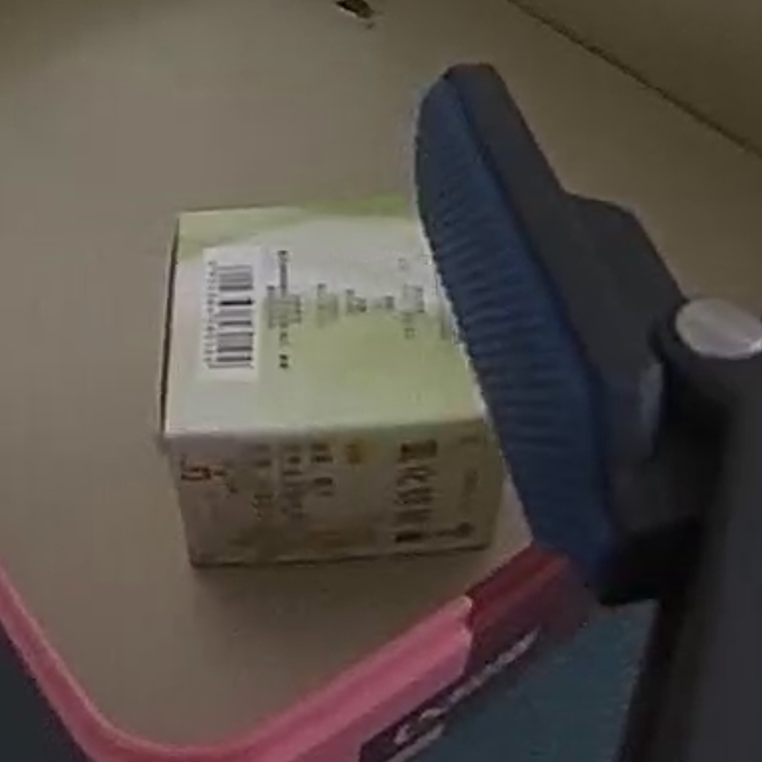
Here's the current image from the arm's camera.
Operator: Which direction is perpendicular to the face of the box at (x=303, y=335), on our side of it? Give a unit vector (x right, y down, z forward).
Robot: (-0.01, -0.53, -0.85)
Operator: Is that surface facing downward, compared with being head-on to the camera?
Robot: Nope
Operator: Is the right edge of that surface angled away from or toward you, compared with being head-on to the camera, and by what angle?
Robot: 4 degrees toward
